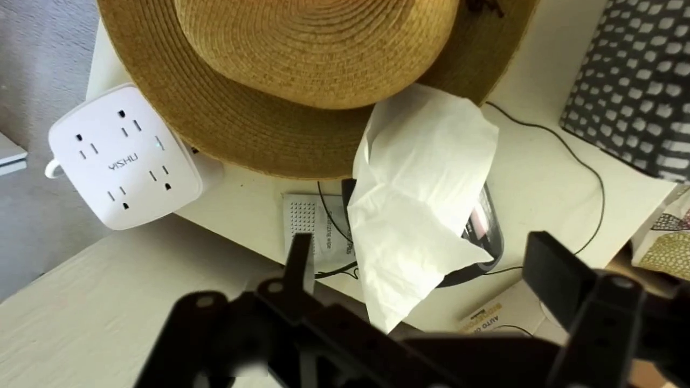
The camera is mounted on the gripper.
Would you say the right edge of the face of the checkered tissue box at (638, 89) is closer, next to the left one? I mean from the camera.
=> Yes.
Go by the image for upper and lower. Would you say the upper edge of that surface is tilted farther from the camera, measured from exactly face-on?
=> Yes.
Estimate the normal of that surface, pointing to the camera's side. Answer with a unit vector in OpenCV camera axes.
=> [-0.97, -0.23, 0.09]
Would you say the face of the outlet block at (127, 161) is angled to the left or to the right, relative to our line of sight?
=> Left.
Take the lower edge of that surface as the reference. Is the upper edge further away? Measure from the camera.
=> No.
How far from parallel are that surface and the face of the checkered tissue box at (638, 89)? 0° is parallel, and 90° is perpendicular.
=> 87°.
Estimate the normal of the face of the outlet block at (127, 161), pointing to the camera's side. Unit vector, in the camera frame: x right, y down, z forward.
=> [-0.12, 0.37, -0.92]
